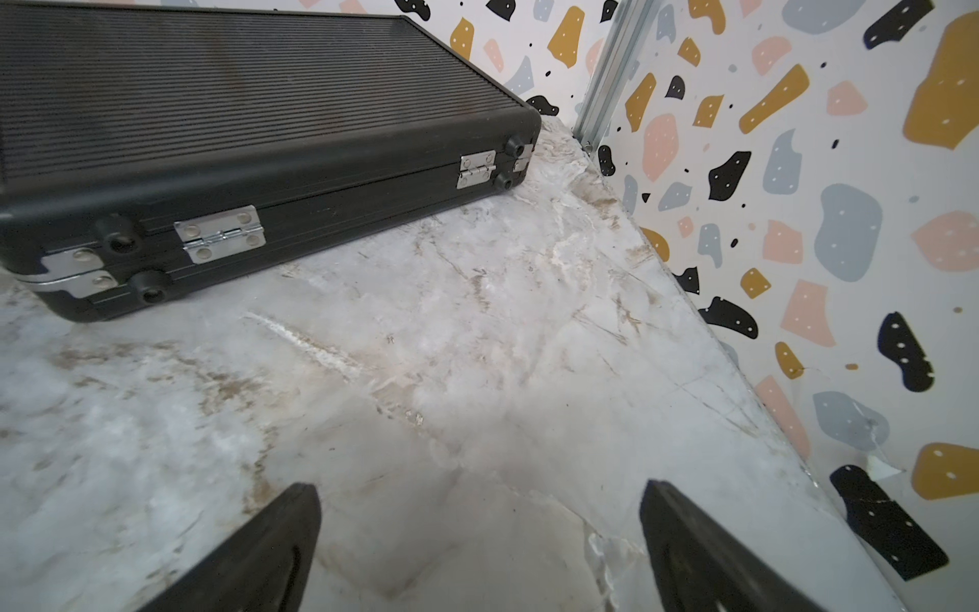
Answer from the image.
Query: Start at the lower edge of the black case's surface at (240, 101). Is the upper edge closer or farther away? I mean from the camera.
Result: Farther away.
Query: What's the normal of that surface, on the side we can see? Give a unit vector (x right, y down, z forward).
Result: [0.23, -0.63, -0.75]
